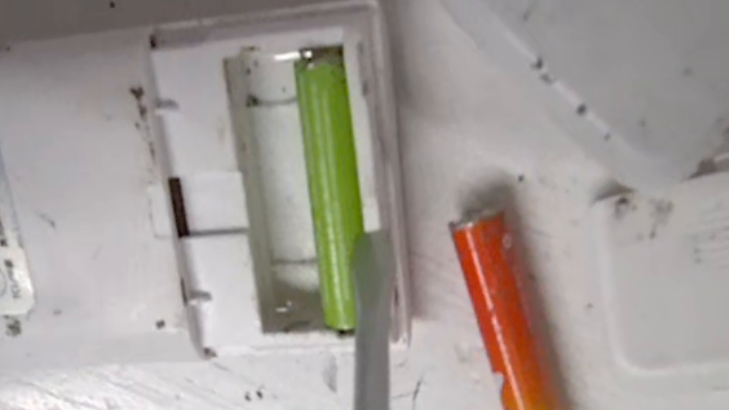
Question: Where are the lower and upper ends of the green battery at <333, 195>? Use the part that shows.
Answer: <345, 332> and <320, 49>

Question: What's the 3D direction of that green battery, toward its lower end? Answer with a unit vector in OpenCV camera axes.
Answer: (0.08, 0.99, 0.11)

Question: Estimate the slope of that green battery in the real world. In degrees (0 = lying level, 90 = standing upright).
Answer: 0 degrees

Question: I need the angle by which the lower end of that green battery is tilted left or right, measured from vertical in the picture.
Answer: Right by 5 degrees

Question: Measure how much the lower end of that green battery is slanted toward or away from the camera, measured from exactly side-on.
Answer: Away by 6 degrees

